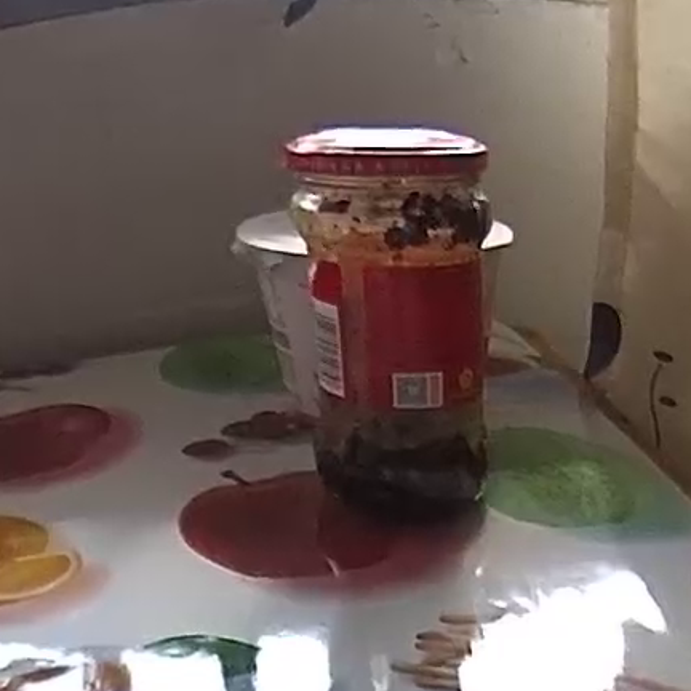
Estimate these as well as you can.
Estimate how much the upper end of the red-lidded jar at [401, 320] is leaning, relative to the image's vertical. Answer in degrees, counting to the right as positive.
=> -4
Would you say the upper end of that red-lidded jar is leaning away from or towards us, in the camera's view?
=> towards
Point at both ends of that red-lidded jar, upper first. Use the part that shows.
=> [383, 126] and [410, 517]
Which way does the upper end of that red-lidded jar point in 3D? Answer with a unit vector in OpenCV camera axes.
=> (-0.06, -0.96, -0.29)
